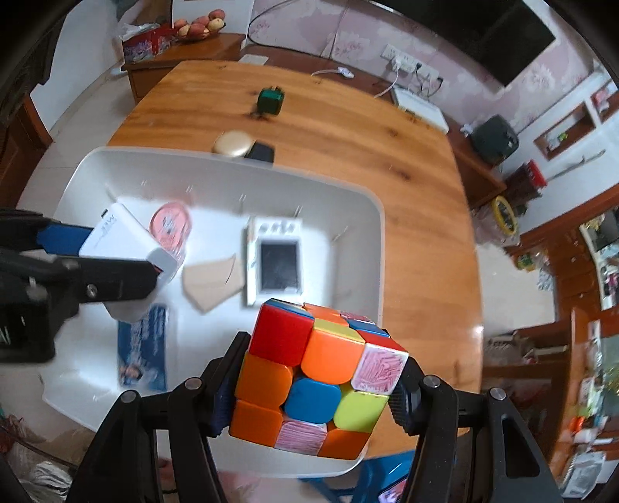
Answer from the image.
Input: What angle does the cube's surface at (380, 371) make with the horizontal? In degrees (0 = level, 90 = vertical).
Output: 17 degrees
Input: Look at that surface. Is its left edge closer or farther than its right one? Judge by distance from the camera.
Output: Closer
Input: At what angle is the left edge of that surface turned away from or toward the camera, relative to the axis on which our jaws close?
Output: 6 degrees toward the camera
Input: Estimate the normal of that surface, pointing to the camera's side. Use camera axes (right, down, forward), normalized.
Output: (0.09, -0.12, -0.99)
